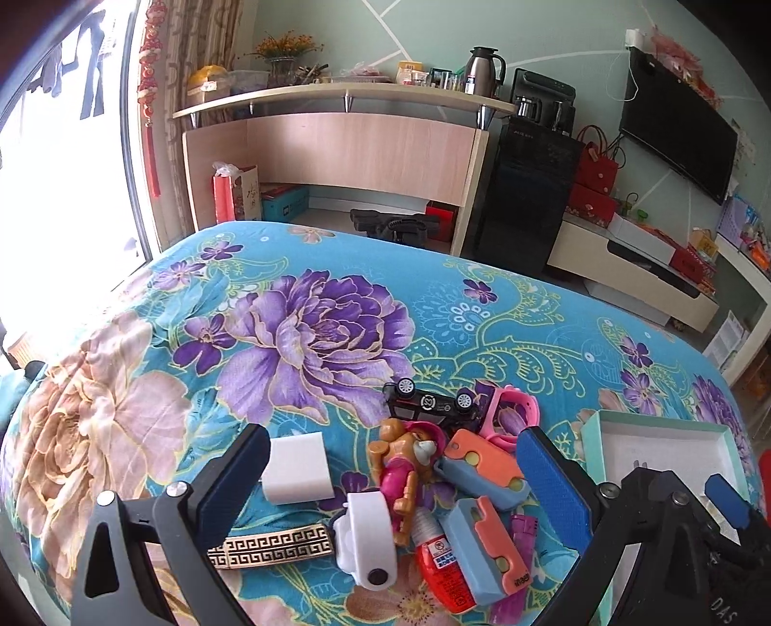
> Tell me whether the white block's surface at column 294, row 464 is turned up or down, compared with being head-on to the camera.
up
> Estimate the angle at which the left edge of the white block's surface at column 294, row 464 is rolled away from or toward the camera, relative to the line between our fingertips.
4° toward the camera
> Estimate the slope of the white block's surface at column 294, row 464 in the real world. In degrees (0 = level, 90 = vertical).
2°
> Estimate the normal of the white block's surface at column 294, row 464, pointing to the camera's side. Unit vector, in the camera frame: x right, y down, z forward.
[0.07, -0.76, -0.65]
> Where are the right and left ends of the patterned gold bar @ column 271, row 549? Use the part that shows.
column 334, row 536 and column 208, row 556
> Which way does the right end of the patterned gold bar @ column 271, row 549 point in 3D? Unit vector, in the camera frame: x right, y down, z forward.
[0.94, -0.17, 0.31]
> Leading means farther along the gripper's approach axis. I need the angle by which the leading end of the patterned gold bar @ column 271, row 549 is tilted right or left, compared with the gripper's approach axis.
70° right
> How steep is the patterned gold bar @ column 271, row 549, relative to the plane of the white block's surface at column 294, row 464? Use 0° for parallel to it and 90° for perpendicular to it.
0°
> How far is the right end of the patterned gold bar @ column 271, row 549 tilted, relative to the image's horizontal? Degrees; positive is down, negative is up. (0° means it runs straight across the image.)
-9
